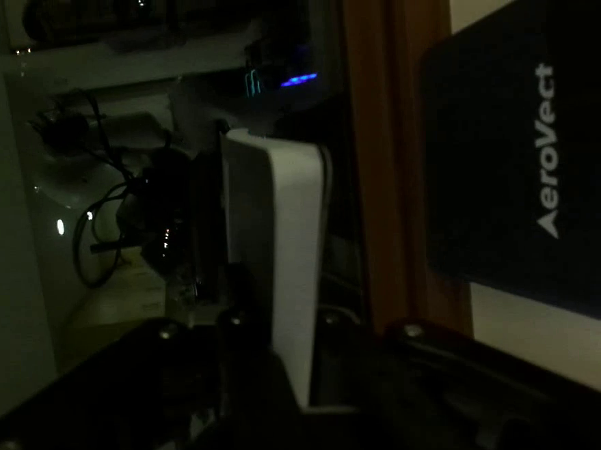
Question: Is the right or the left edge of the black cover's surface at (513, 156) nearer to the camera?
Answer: right

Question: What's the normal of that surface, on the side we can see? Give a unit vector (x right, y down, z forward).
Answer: x=-0.97, y=0.12, z=-0.21

